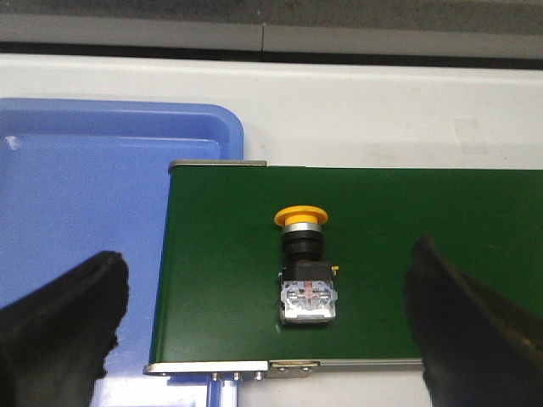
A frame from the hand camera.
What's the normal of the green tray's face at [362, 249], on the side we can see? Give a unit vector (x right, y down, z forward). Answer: x=0.05, y=-0.44, z=-0.90
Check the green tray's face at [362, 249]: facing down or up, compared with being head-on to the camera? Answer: Up
